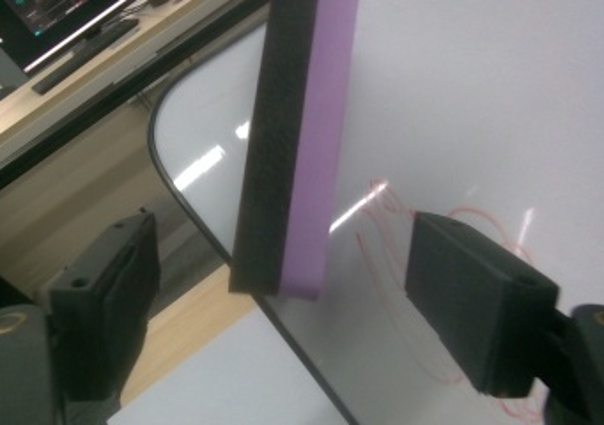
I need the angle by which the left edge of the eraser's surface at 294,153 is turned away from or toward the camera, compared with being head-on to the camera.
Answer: Toward by 5°.
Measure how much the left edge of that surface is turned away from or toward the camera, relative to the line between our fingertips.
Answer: Away by 2°.
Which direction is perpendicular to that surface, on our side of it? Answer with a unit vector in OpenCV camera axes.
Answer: x=0.10, y=-0.01, z=-0.99
